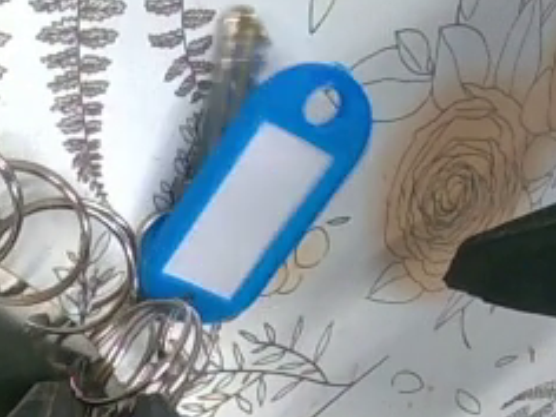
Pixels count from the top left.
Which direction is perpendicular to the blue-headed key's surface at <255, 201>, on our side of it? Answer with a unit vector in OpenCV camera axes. [0.59, 0.34, -0.73]
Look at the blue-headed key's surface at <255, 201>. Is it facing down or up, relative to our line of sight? down
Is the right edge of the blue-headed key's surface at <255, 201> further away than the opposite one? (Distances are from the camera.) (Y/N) Y
